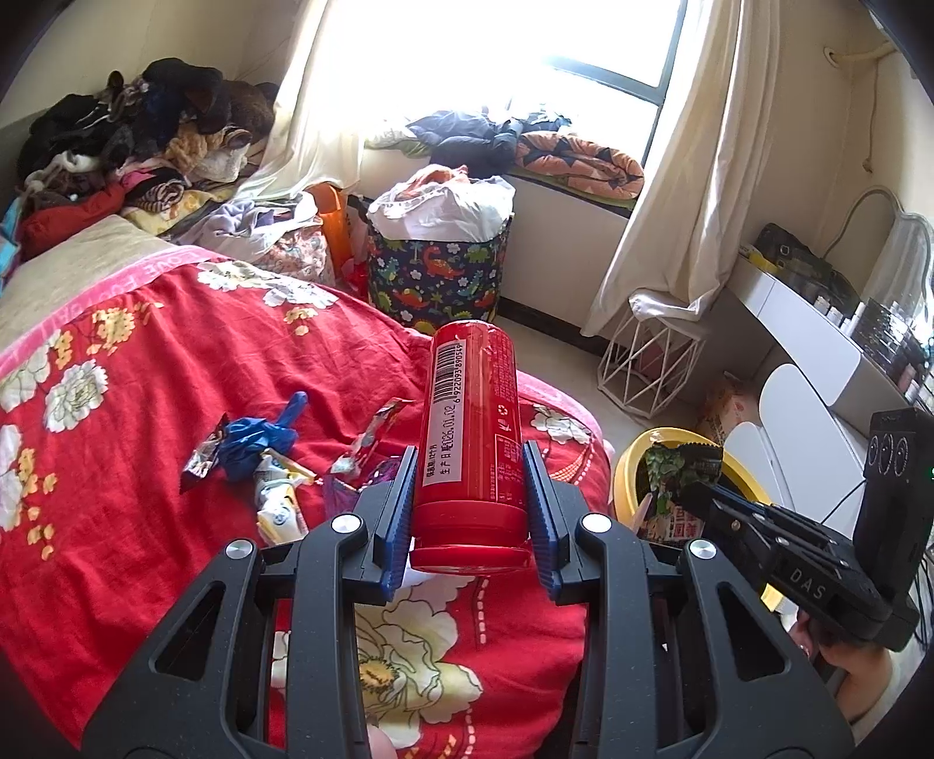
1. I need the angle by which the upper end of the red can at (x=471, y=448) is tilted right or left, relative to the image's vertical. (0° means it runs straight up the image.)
Right by 1 deg.
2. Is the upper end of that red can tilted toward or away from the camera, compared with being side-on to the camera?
Away from the camera.
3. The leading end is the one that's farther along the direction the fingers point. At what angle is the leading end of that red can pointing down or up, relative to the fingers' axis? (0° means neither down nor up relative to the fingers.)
Up by 35 deg.
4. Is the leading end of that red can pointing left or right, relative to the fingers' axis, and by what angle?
Right by 2 deg.
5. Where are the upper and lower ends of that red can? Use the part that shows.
(x=473, y=320) and (x=468, y=576)
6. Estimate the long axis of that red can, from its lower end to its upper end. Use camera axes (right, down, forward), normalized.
[0.02, -0.79, 0.62]
